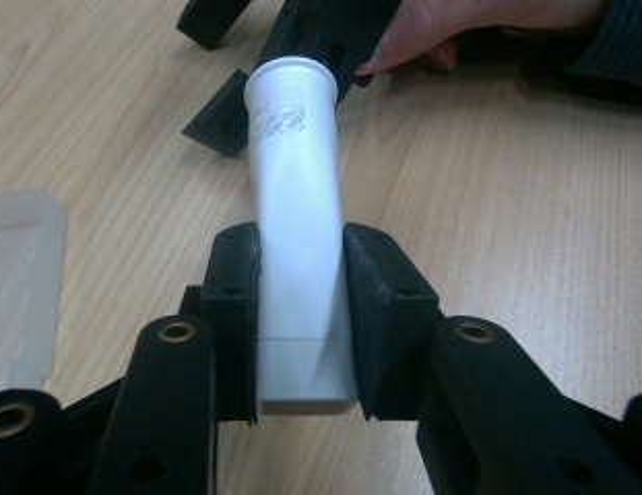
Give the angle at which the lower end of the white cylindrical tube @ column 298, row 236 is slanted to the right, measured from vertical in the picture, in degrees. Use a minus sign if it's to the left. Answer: 4
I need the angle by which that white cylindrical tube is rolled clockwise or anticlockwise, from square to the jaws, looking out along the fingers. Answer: 2° anticlockwise
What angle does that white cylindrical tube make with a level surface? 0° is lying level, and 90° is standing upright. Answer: 6°
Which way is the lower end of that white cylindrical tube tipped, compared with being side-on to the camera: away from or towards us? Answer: towards
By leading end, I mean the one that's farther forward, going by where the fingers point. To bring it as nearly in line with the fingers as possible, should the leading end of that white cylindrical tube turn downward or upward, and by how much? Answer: turn it 47° down
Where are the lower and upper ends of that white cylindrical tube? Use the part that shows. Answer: column 310, row 413 and column 286, row 57
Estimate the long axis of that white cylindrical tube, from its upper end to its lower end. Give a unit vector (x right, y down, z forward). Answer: x=0.08, y=0.90, z=-0.43
